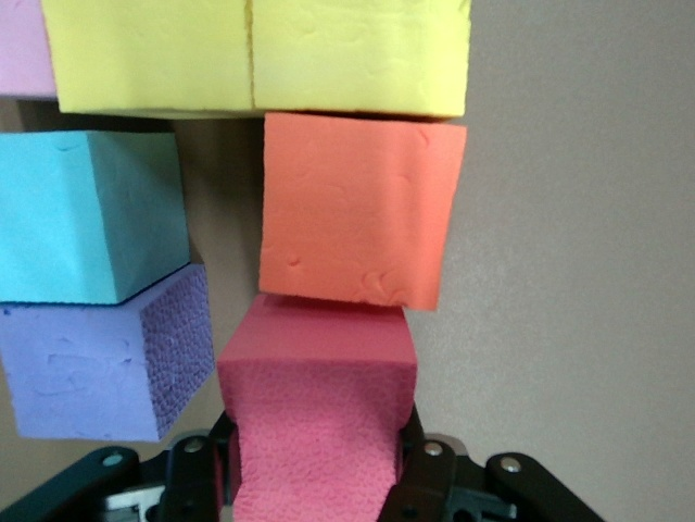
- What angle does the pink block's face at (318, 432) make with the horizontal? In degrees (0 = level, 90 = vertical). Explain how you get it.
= Normal (right, down, forward): (-0.01, 0.28, -0.96)
Up: (-0.10, 0.28, -0.96)
Result: 5°
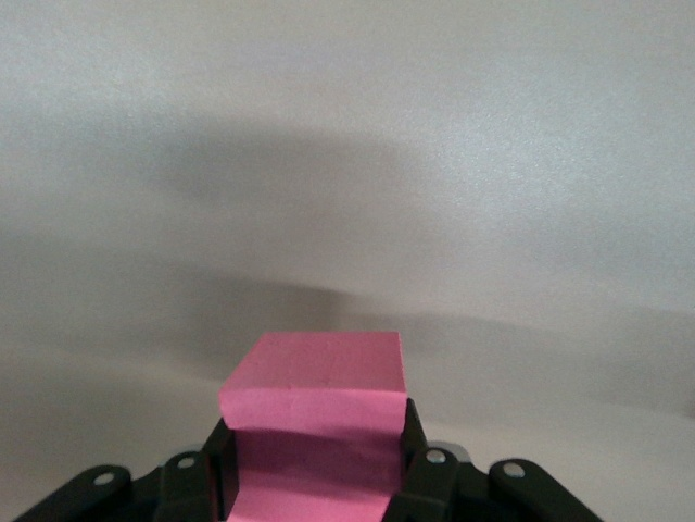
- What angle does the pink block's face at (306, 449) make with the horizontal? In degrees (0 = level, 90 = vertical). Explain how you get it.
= Normal (right, down, forward): (-0.10, 0.19, -0.98)
Up: (-0.08, 0.24, -0.97)
Result: 3°
